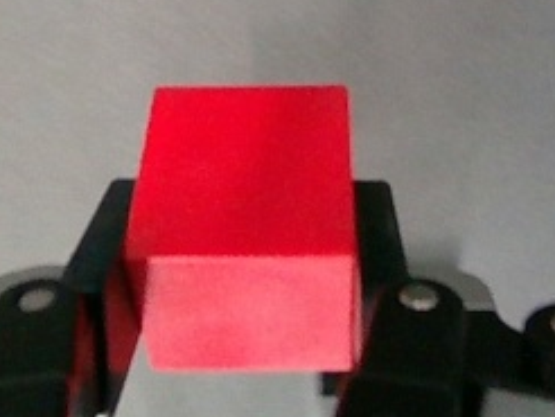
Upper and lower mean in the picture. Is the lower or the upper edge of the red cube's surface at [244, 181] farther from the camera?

Upper.

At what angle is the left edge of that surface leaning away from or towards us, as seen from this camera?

5° away.

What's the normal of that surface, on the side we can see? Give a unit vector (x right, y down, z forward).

x=-0.04, y=-0.60, z=-0.80

